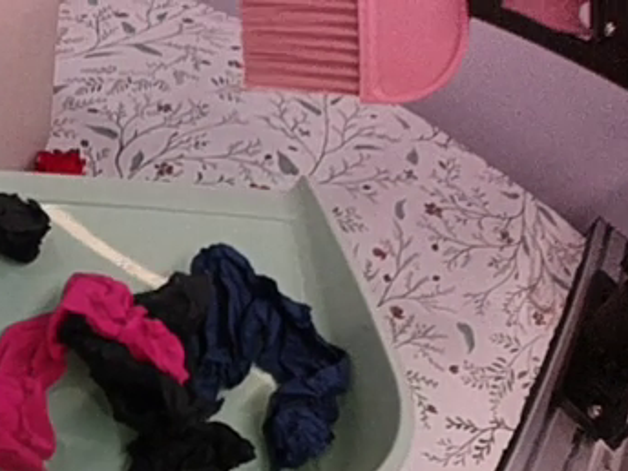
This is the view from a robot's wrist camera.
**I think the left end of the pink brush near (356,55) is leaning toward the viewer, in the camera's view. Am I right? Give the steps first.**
Ends: left (242,56); right (470,62)
Axis, right to left (right, down, forward): [-0.97, -0.08, 0.24]
Result: nope

